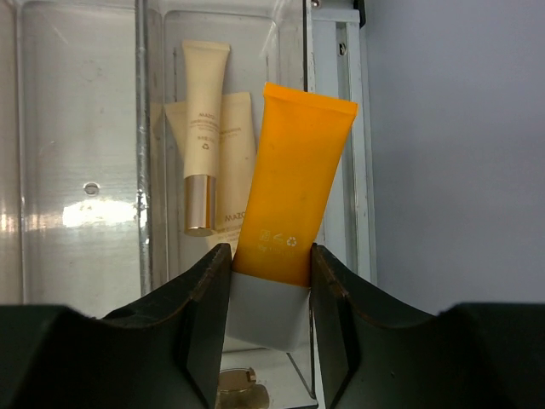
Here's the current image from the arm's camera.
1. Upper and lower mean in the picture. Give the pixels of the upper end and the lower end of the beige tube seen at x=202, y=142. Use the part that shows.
x=207, y=41 and x=199, y=235
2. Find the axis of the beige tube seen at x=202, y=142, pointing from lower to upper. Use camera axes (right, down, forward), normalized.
(-0.04, -0.94, 0.34)
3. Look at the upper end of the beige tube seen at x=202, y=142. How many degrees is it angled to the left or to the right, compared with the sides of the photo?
2° right
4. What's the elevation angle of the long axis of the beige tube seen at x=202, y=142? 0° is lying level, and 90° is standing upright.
20°
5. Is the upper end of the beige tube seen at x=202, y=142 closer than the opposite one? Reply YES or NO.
NO
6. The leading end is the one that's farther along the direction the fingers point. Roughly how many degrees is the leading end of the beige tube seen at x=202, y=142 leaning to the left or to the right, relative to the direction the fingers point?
2° left
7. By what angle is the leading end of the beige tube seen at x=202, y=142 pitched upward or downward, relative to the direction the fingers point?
21° up
